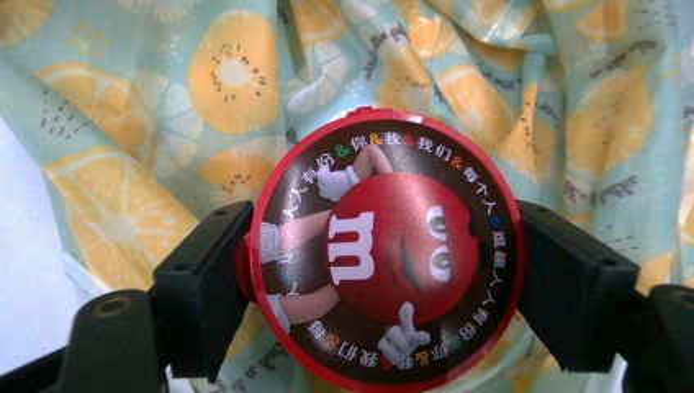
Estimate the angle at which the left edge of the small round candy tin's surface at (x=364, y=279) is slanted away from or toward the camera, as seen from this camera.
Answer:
Toward the camera by 7°
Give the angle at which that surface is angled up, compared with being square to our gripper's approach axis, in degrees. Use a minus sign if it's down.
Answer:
21
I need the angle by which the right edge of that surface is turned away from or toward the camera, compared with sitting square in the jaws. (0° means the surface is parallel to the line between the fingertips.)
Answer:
Away from the camera by 4°
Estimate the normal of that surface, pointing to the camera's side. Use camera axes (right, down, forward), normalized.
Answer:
x=0.08, y=-0.05, z=-1.00
